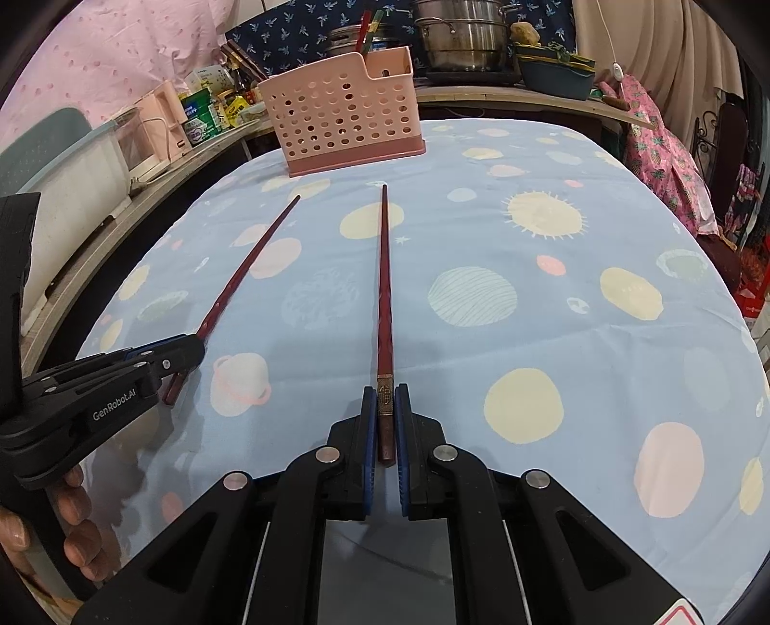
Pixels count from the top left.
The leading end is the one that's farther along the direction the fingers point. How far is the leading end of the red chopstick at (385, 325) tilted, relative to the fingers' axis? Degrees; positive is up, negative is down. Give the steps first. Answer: Ends: upper (384, 184); lower (386, 466)
Axis, lower to upper (right, down, forward): (-0.01, -0.73, 0.69)
Fingers: (0.01, -0.22, 0.97)
Result: 34
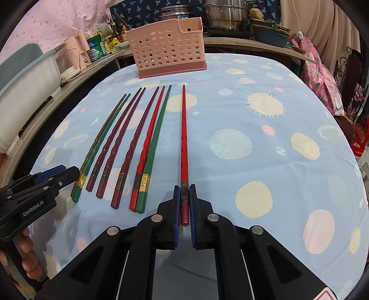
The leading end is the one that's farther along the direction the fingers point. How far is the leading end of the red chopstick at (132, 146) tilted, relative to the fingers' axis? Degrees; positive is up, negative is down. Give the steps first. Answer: Ends: upper (158, 86); lower (113, 208)
Axis, lower to upper (right, down, forward): (0.07, -0.78, 0.62)
Fingers: (0.01, -0.22, 0.97)
Result: 39
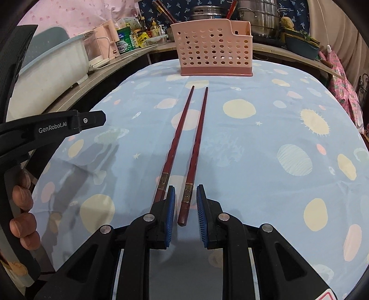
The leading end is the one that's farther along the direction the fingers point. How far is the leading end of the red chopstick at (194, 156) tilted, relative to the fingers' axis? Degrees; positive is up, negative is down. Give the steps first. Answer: Ends: upper (207, 87); lower (181, 226)
Axis, lower to upper (right, down, forward): (0.19, -0.76, 0.62)
Fingers: (0.01, -0.22, 0.97)
Result: 38
